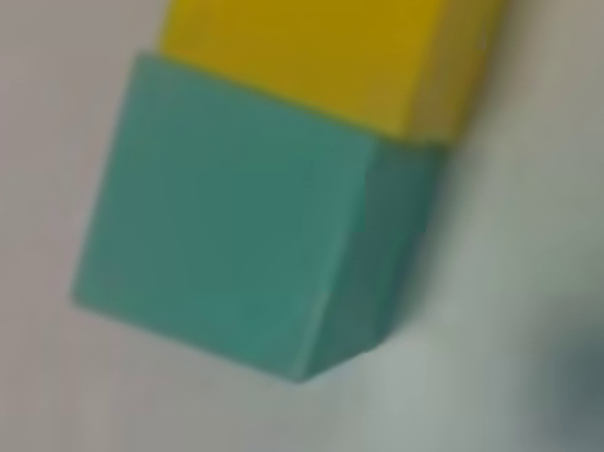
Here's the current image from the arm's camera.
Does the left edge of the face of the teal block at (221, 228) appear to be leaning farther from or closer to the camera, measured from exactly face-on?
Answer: farther from the camera
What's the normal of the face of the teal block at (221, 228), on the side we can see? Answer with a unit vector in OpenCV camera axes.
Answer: (-0.36, 0.01, -0.93)
